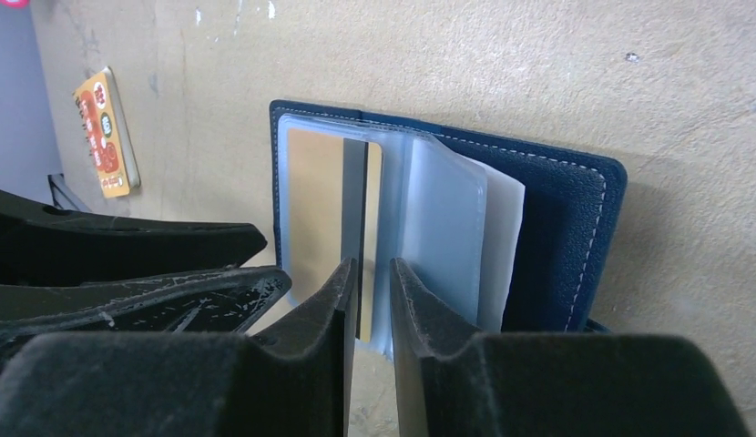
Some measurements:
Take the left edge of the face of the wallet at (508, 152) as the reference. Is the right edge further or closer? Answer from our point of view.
Closer.
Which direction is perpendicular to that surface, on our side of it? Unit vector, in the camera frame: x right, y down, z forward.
(-0.64, 0.21, -0.74)
